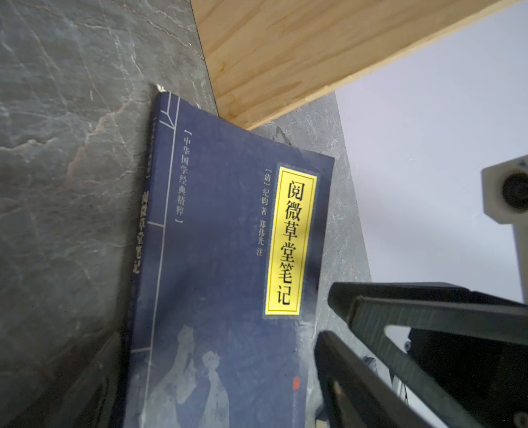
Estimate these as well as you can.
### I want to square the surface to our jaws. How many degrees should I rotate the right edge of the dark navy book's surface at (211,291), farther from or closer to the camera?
Turn it closer to the camera by 36 degrees.

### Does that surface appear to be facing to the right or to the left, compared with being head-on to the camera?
Right.

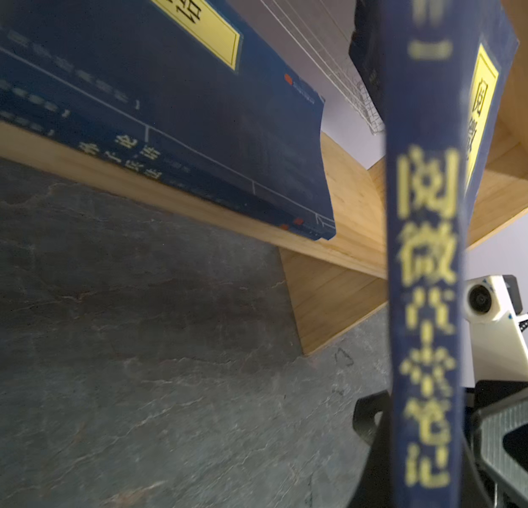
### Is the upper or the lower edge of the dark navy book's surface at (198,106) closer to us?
Lower.

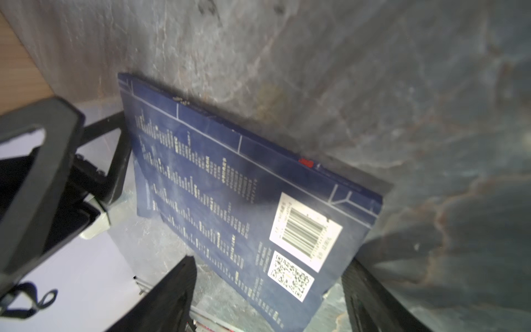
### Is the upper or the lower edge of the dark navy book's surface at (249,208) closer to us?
Upper.

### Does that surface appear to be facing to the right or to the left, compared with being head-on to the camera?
Left.

